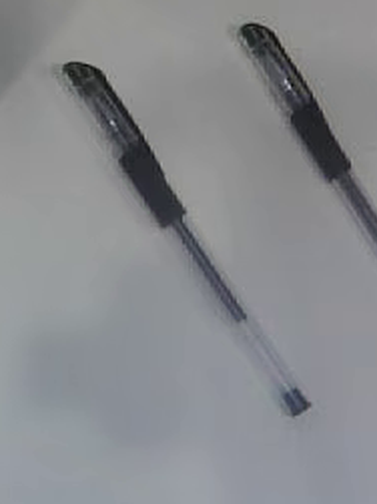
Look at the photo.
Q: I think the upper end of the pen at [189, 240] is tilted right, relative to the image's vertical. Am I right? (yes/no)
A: No.
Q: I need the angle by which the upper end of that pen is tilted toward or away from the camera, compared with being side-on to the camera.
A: Away from the camera by 6 deg.
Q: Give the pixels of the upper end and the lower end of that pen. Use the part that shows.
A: [73, 60] and [301, 413]
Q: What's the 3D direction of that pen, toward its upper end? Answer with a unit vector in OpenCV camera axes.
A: x=-0.55, y=-0.83, z=0.09
